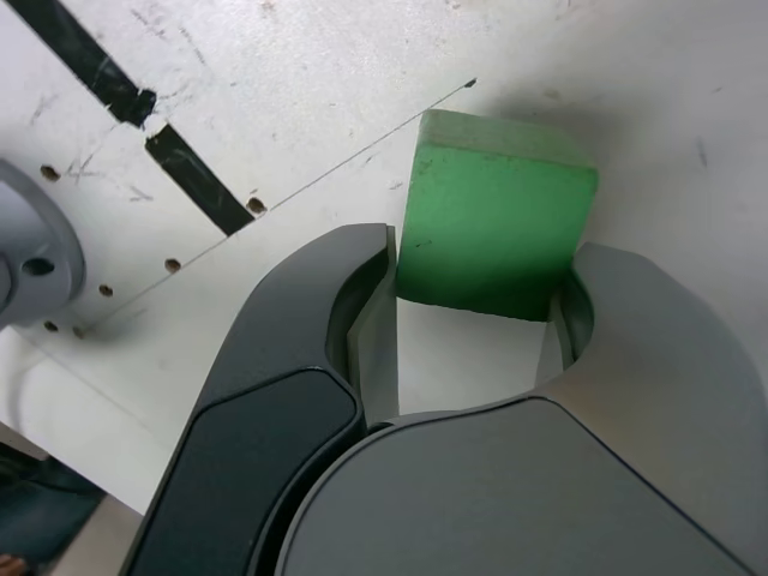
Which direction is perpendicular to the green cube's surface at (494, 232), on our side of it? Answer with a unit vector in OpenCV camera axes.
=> (-0.14, 0.42, -0.90)
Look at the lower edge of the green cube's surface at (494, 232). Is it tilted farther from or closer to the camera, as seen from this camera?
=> farther from the camera
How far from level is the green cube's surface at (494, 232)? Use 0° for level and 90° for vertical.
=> 10 deg
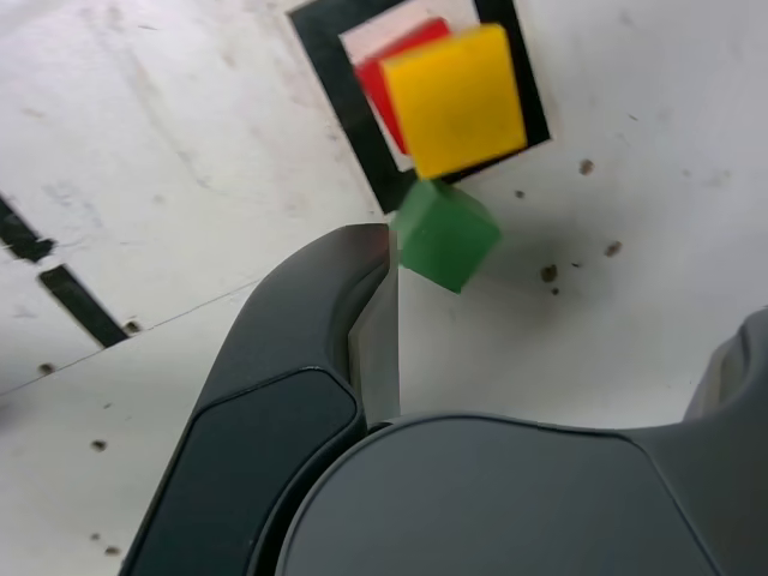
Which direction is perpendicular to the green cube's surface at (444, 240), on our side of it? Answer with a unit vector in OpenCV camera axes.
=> (0.09, 0.48, -0.87)
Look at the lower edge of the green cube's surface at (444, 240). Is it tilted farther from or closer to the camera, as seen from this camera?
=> farther from the camera
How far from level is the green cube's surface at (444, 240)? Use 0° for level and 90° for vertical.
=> 2 deg
